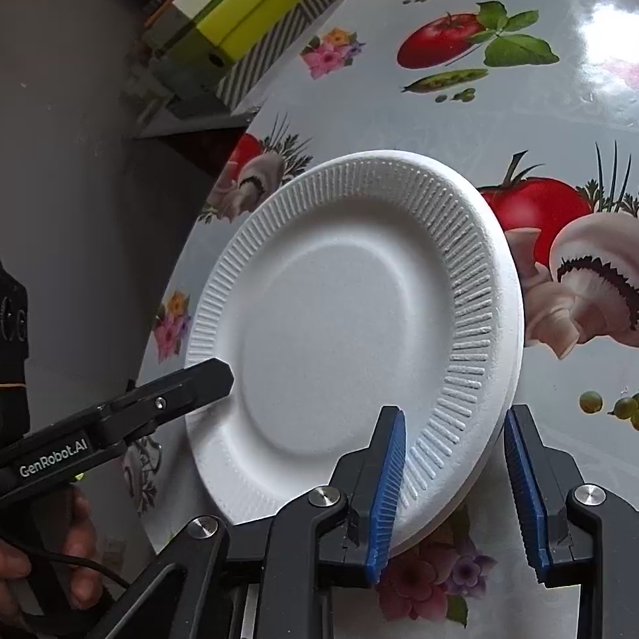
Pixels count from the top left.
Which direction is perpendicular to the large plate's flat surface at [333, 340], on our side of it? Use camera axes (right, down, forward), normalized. x=-0.70, y=-0.25, z=-0.67
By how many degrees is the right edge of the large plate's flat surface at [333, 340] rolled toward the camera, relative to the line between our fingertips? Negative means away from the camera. 27
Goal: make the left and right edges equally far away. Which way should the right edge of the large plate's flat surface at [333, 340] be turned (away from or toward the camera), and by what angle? Turn it 44 deg away from the camera
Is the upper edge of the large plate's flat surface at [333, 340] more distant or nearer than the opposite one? More distant
